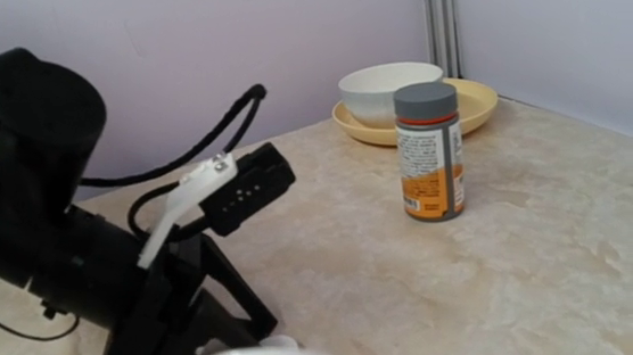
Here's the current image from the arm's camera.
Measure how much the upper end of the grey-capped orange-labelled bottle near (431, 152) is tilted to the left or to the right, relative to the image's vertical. left by 4°
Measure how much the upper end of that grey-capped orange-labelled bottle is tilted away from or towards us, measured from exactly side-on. towards by 23°
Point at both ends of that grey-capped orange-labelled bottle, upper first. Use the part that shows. (426, 83) and (435, 220)
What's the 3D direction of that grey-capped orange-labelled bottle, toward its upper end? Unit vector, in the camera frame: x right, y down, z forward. (-0.15, -0.90, -0.41)
